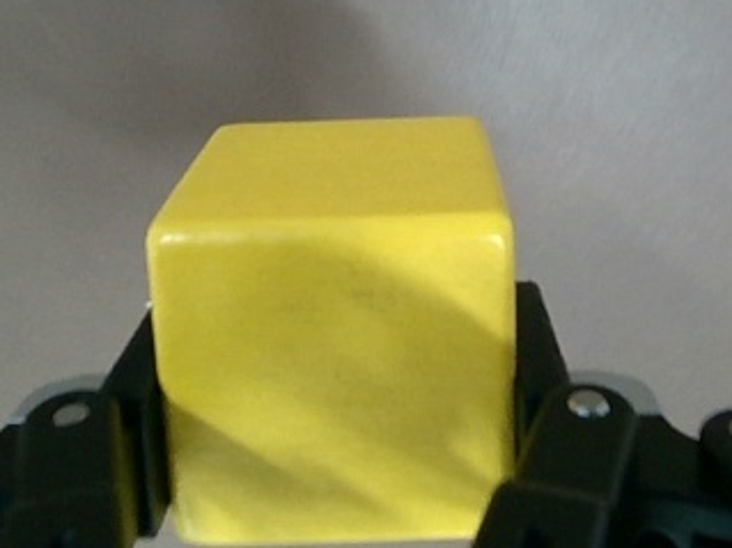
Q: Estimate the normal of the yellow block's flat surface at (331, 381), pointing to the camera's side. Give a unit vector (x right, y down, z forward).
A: x=-0.03, y=0.39, z=-0.92
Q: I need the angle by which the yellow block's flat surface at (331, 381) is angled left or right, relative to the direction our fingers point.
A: 0°
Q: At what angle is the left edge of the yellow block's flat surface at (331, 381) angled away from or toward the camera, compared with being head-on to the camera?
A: 4° away from the camera
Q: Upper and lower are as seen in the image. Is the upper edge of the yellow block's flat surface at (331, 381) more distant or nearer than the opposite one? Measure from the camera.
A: nearer
